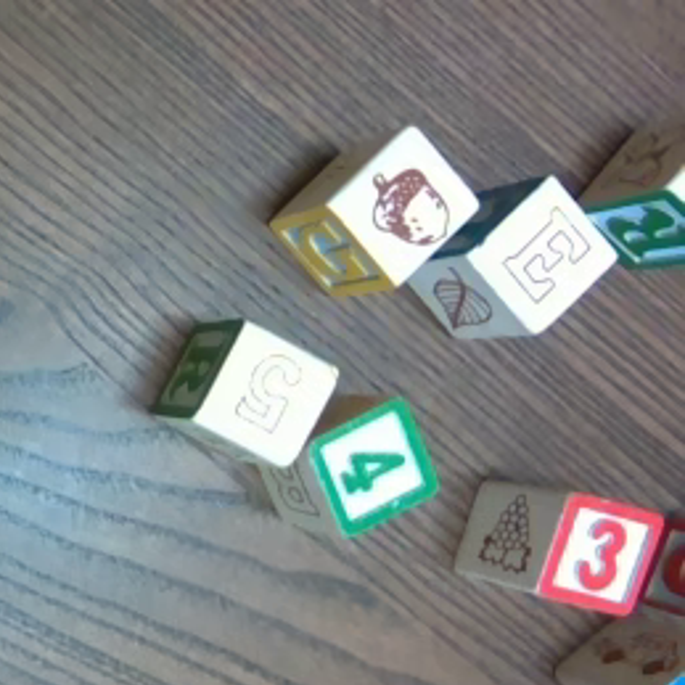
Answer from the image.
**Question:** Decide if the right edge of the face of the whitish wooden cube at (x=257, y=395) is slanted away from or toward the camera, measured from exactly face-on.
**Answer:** Away

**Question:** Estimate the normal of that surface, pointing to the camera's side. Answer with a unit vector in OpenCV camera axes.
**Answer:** [0.53, 0.01, -0.85]

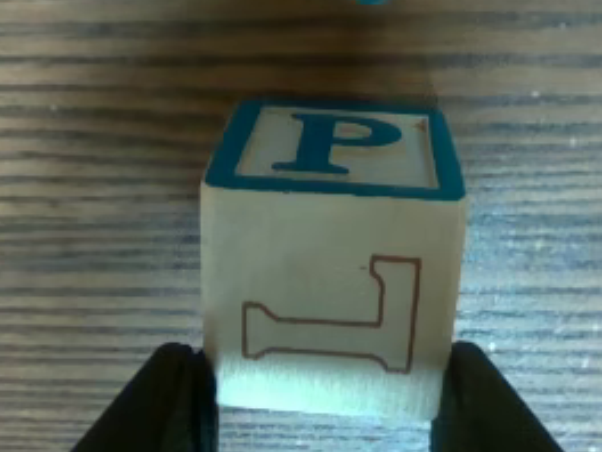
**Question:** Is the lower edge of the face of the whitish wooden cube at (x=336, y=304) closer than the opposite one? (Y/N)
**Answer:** N

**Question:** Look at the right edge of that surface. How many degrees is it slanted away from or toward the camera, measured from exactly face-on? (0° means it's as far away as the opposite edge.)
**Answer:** Toward by 4 degrees

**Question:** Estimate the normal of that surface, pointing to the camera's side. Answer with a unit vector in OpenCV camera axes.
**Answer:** [-0.10, 0.35, -0.93]

